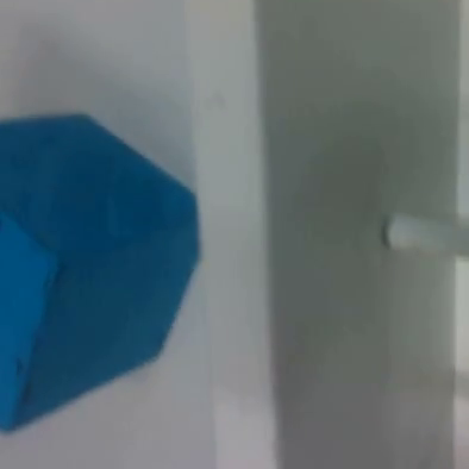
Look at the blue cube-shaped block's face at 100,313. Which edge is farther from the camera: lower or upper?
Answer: Lower
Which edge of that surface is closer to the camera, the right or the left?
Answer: Left
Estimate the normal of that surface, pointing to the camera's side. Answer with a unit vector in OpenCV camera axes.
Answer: [0.77, 0.50, -0.39]
